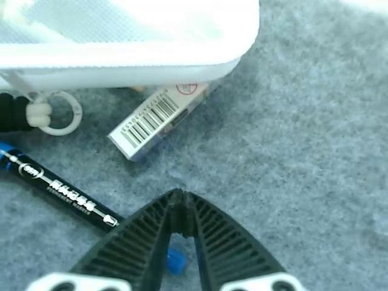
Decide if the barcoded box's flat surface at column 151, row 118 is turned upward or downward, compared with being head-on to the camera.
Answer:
Up
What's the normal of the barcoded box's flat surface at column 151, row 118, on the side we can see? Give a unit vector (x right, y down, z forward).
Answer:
[-0.04, -0.14, -0.99]
